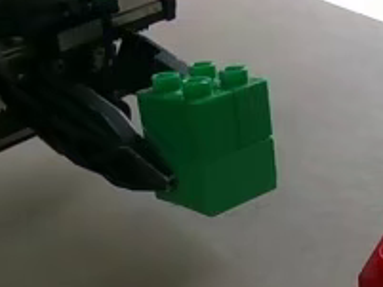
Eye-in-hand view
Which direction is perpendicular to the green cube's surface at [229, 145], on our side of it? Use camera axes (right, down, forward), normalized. (0.45, 0.28, -0.85)
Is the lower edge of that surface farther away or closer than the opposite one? farther away
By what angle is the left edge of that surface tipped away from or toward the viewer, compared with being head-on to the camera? 31° toward the viewer
